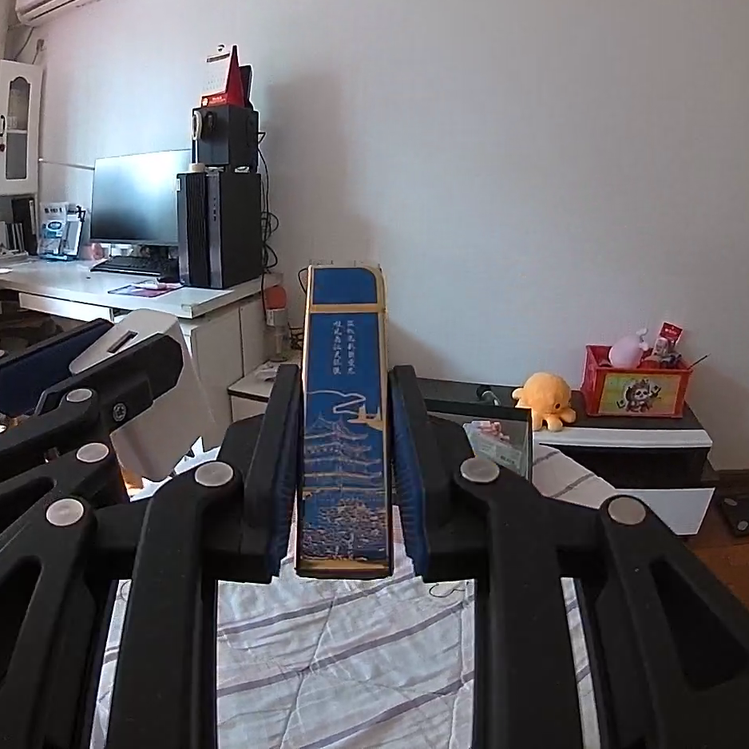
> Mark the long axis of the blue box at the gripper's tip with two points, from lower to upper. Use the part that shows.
(x=345, y=578) and (x=343, y=266)
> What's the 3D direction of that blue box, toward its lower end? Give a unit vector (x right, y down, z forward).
x=0.04, y=0.89, z=-0.45
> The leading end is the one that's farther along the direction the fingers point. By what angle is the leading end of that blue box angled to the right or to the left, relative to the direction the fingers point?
0 degrees
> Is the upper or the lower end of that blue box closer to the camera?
The lower end
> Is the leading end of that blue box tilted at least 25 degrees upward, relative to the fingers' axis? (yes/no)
Yes
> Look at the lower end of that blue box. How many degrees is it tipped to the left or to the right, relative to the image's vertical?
0 degrees
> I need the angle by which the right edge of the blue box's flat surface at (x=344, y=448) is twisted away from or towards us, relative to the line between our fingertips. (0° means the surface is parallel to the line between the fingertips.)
1 degree towards us
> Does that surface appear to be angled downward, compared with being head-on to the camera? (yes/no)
No
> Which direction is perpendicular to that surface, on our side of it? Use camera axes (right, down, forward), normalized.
x=0.04, y=-0.45, z=-0.89
